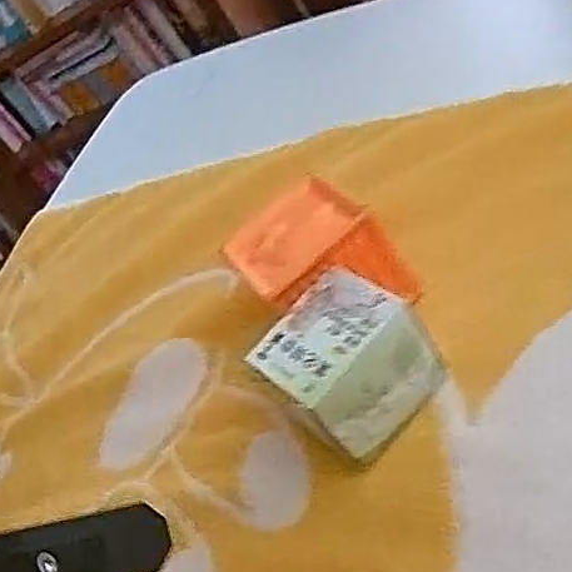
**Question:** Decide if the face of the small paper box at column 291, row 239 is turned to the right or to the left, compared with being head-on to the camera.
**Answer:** left

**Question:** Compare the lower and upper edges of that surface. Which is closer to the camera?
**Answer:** lower

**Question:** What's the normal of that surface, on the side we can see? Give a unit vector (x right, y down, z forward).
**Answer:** (-0.47, -0.63, -0.62)

